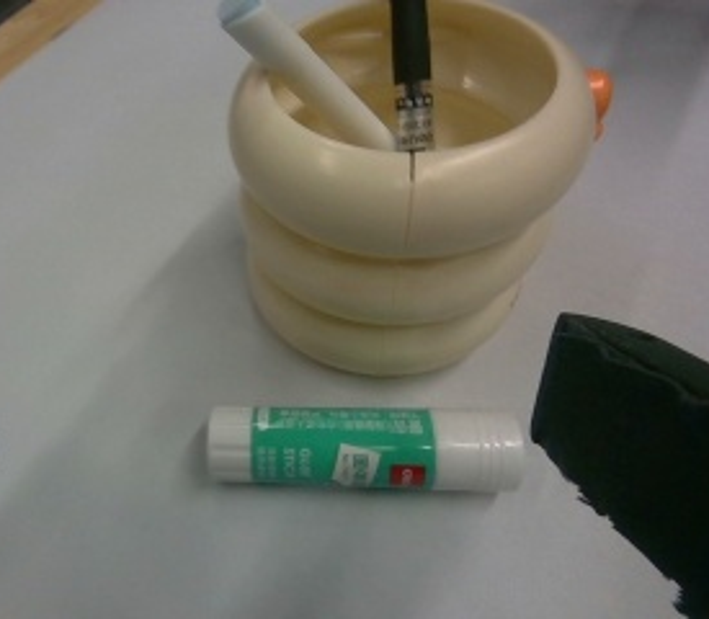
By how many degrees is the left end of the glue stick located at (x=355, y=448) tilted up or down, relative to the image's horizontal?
2° up
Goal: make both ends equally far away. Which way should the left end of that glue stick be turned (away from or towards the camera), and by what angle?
Turn it 5° away from the camera
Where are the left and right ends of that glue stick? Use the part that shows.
(x=207, y=443) and (x=523, y=455)
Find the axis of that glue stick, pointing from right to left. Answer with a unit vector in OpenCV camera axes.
[-1.00, 0.00, -0.09]
